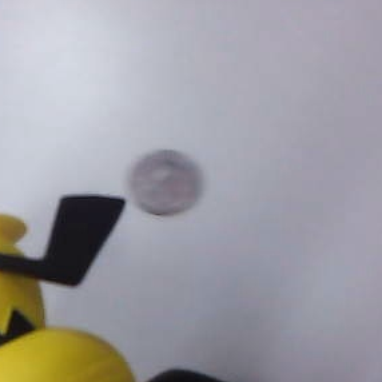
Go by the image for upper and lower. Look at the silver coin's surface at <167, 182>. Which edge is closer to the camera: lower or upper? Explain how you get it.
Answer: Normal (right, down, forward): (-0.06, -0.45, -0.89)
Result: Lower
